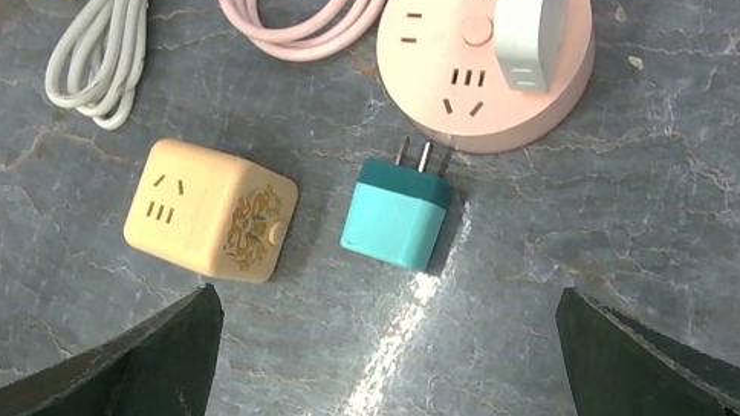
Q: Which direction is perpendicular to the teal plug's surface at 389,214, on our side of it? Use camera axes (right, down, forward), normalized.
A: x=-0.37, y=-0.17, z=-0.91
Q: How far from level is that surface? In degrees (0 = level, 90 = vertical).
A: 1°
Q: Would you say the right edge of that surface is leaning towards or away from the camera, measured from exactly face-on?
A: towards
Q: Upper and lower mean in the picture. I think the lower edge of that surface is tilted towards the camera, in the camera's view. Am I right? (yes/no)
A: yes
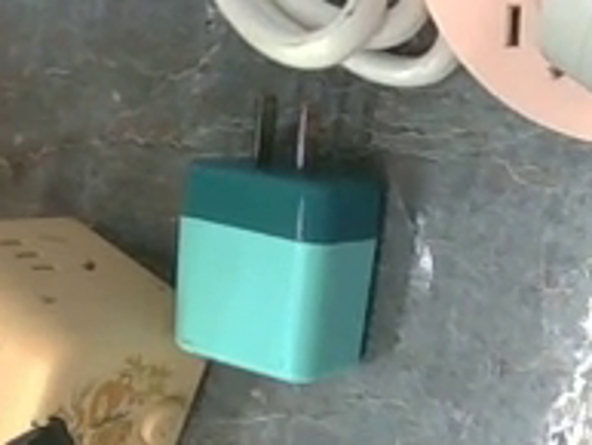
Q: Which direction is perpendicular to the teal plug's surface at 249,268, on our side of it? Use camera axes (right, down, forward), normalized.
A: x=-0.59, y=0.06, z=-0.80
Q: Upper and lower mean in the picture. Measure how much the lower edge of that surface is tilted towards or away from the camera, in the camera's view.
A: 7° away
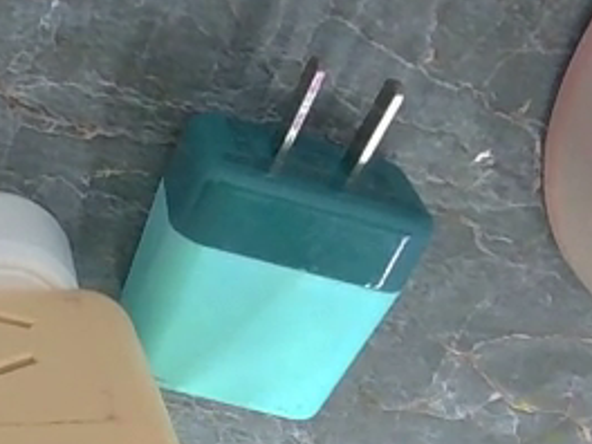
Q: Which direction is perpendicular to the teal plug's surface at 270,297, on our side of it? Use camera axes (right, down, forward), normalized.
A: x=0.20, y=0.49, z=-0.85
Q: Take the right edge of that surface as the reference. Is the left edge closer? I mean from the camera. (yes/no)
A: yes
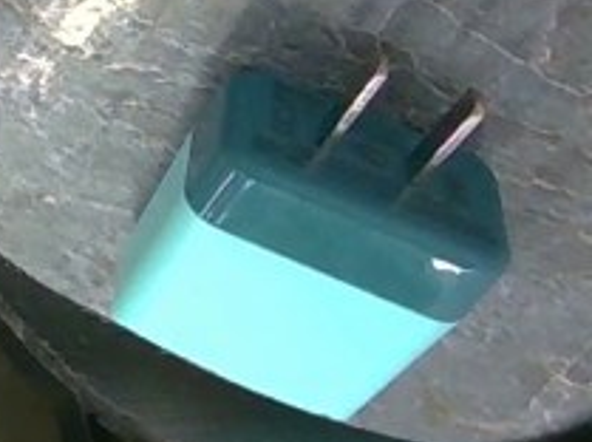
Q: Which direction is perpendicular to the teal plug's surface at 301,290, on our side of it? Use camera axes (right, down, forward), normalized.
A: x=-0.03, y=0.64, z=-0.76
